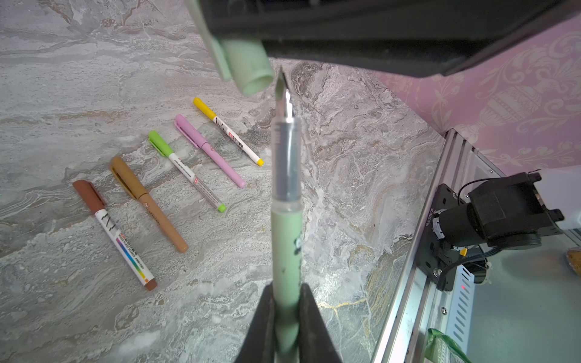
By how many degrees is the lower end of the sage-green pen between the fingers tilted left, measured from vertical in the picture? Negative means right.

-1

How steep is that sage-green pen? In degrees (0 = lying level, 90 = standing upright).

35 degrees.

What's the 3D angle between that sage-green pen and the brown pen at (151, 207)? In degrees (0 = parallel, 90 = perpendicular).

46 degrees.

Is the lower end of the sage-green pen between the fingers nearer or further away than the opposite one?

Further away.

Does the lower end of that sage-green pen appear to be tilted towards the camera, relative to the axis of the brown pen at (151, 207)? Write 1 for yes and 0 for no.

0

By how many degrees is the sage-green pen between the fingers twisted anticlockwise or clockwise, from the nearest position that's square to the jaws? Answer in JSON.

{"direction": "none", "degrees": 0}

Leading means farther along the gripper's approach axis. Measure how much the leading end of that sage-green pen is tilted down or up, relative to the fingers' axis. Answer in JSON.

{"direction": "up", "degrees": 74}

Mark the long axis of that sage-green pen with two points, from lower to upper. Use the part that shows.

(287, 362) and (284, 68)

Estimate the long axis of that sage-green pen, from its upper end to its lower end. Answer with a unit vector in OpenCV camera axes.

[0.01, 0.98, 0.20]

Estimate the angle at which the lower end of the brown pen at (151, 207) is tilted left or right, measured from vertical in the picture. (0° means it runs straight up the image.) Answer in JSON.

{"direction": "right", "degrees": 39}

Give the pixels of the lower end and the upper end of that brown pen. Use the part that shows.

(186, 250) and (111, 159)

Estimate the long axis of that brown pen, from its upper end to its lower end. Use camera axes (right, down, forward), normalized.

[0.69, 0.72, -0.06]

